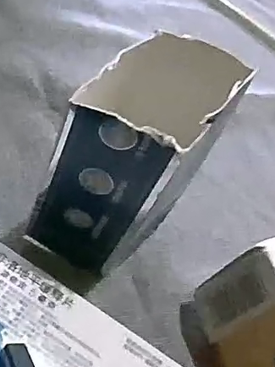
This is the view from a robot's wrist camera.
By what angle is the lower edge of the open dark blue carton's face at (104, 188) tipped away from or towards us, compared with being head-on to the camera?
46° away
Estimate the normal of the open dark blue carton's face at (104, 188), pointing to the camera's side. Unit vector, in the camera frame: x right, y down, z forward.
[-0.24, 0.68, -0.69]
